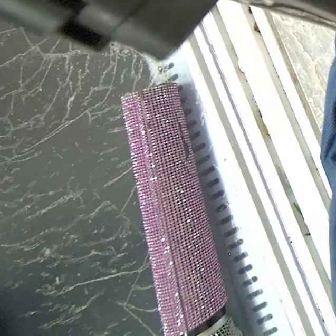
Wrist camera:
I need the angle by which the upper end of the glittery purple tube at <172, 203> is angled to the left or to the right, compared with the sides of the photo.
11 degrees left
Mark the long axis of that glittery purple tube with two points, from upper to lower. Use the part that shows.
<150, 88> and <196, 331>
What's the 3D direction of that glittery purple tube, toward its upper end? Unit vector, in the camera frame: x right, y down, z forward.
x=-0.25, y=-0.97, z=0.01
